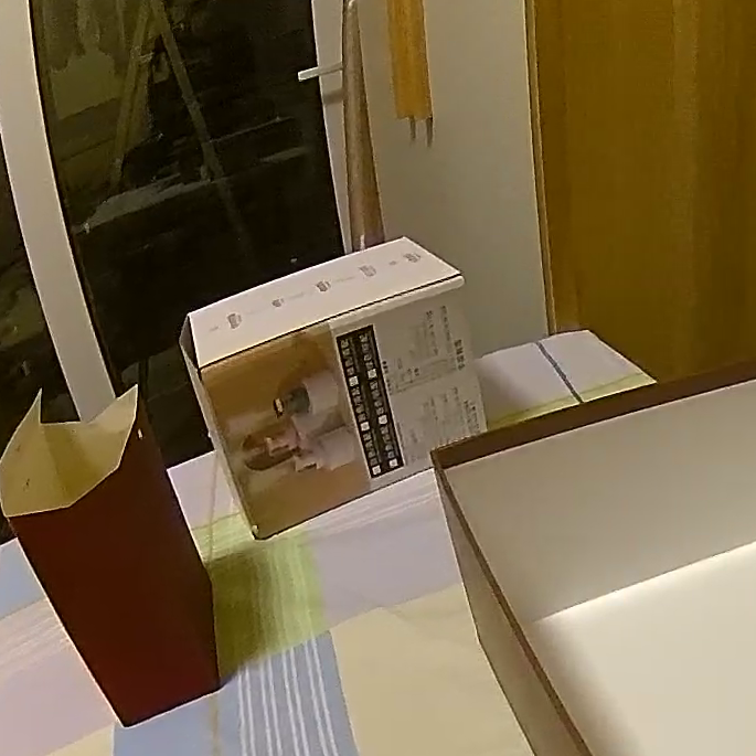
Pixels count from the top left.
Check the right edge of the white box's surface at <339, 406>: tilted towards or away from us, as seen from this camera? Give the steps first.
Normal (right, down, forward): [0.28, 0.32, -0.90]
Result: away
